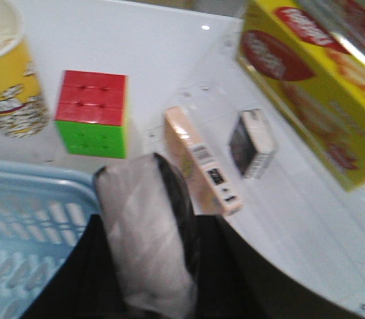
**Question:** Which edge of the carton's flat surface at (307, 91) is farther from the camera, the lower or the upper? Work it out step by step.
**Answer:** Normal (right, down, forward): (-0.86, 0.40, -0.31)
Result: Lower.

